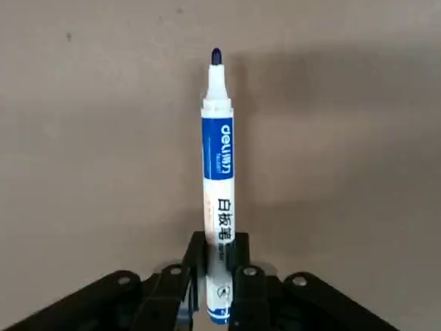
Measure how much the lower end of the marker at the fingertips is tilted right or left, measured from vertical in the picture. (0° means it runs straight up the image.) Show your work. Ends: lower (219, 324); upper (217, 48)
Result: 0 degrees.
